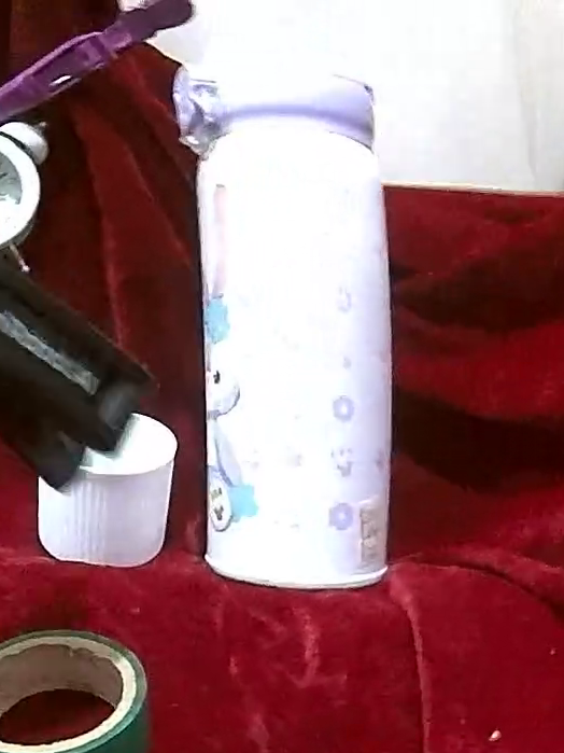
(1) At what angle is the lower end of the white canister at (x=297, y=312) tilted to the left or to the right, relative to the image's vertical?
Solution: Right by 3 deg.
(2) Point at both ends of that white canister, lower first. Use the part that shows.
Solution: (x=299, y=587) and (x=270, y=43)
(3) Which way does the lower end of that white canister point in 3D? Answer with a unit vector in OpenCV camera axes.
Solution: (0.01, 1.00, -0.01)
